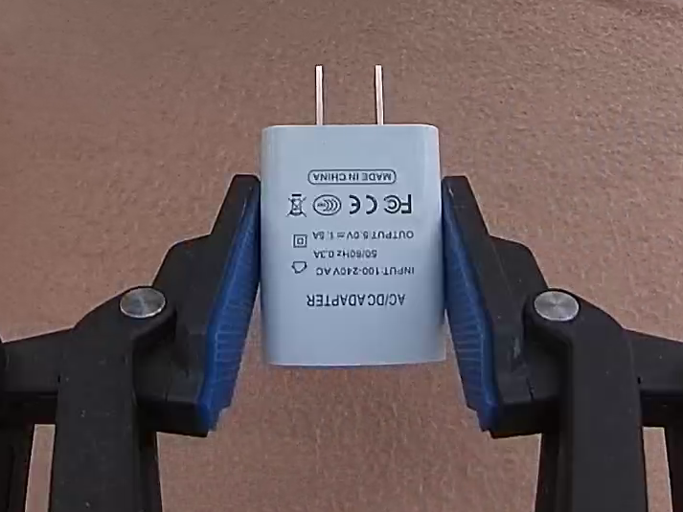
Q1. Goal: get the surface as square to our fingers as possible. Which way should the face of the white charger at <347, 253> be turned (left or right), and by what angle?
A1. turn it left by 1°

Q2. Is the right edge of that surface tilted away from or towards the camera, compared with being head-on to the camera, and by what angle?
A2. away from the camera by 1°

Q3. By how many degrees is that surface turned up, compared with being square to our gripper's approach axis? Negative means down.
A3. 36

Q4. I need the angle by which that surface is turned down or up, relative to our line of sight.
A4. up by 1°

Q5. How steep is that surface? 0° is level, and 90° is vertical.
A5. 11°

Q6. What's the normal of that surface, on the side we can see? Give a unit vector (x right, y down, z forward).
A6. [0.01, -0.01, -1.00]

